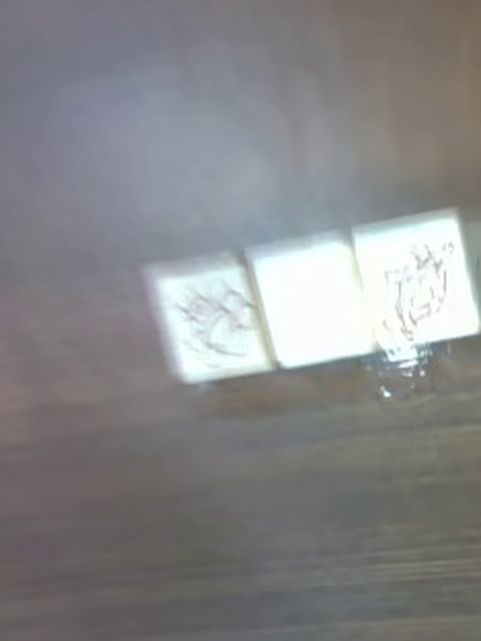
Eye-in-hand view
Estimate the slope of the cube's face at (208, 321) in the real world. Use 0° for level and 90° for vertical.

1 degree.

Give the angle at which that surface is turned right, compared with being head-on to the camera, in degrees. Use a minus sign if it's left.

-39

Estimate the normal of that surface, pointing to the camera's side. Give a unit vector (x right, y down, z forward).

x=-0.59, y=0.11, z=-0.80

